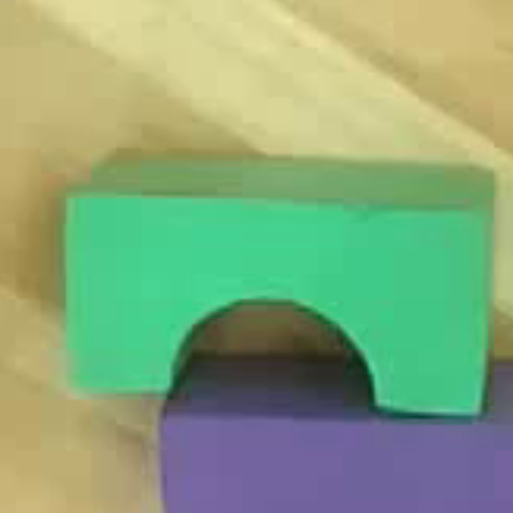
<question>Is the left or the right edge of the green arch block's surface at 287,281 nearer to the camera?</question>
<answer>right</answer>
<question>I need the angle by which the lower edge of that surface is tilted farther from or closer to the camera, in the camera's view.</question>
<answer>13° farther</answer>
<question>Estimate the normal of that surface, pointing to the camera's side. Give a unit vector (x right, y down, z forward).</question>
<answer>(-0.17, 0.20, -0.96)</answer>
